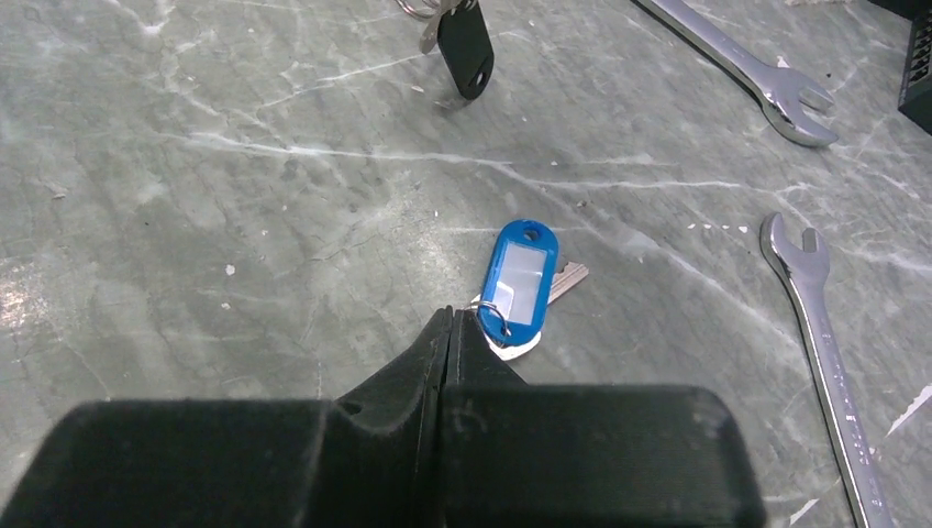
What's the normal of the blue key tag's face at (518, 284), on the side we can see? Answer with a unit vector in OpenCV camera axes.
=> x=0.22, y=-0.34, z=-0.91
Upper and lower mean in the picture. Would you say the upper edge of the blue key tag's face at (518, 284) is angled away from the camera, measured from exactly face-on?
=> Yes
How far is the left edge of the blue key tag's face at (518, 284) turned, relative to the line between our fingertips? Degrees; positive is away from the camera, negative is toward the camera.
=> -14
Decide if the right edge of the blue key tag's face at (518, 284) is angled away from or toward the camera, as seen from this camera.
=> Away from the camera
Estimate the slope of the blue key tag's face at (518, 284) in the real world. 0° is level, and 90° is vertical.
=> 4°
